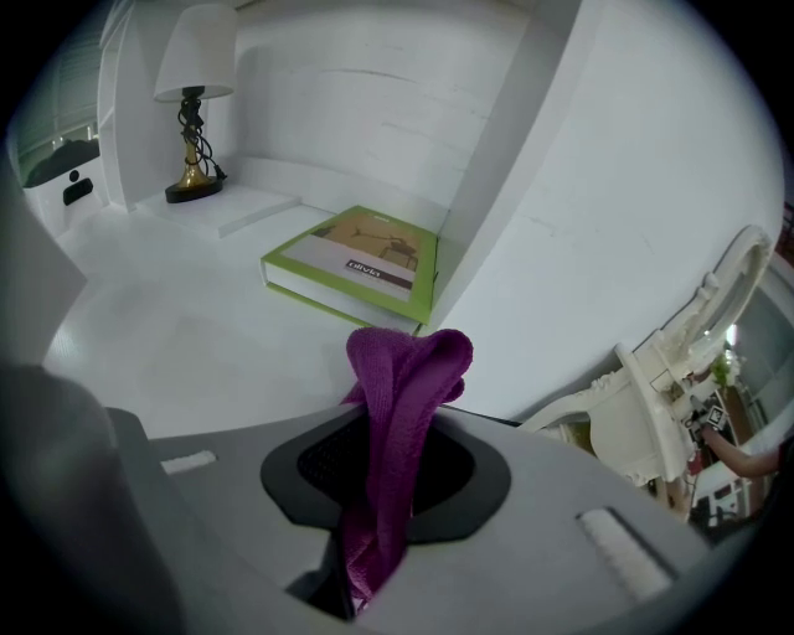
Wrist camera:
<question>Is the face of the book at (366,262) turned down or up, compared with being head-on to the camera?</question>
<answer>up</answer>
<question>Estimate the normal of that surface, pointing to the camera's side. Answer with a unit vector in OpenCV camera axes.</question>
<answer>(0.29, -0.65, -0.70)</answer>
